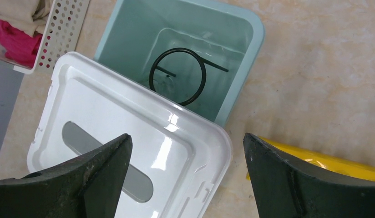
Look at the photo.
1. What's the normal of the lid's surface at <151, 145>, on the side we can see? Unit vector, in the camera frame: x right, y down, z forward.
(-0.38, -0.02, -0.93)
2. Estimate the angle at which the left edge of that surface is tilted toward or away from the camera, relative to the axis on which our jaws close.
away by 21°
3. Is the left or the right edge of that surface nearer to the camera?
right
